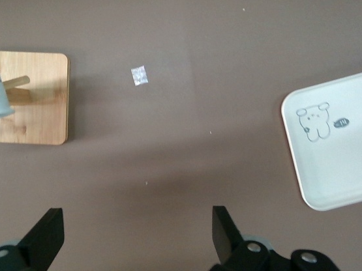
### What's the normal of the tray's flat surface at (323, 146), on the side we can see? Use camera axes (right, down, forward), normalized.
x=0.11, y=0.11, z=-0.99

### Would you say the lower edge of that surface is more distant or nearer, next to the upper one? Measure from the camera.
More distant.

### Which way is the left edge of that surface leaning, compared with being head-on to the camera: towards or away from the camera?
Towards the camera.

